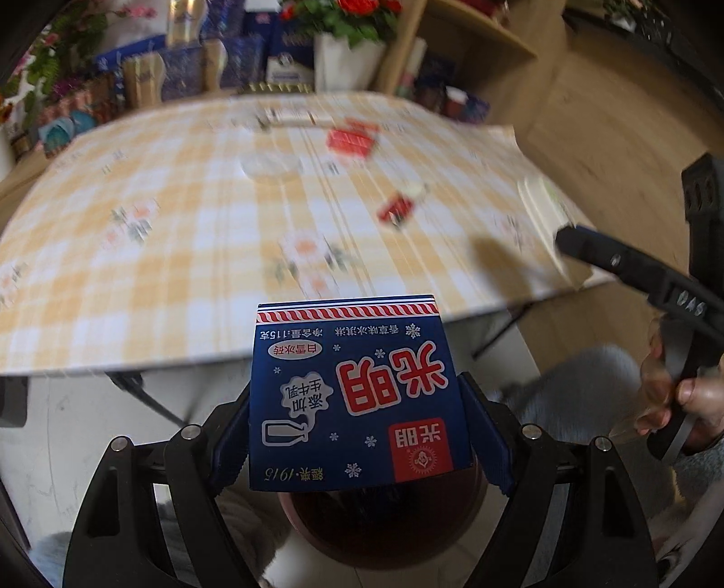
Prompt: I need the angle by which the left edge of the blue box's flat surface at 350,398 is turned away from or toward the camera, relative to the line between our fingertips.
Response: 6 degrees toward.

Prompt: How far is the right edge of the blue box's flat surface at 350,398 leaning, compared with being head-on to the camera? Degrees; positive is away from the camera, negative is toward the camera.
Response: 5

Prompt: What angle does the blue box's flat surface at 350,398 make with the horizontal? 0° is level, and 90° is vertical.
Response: 7 degrees.

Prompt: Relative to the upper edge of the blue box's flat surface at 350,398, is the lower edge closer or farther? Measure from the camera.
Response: Closer.

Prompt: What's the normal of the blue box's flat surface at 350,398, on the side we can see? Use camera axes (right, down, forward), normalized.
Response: x=0.12, y=-0.63, z=-0.77

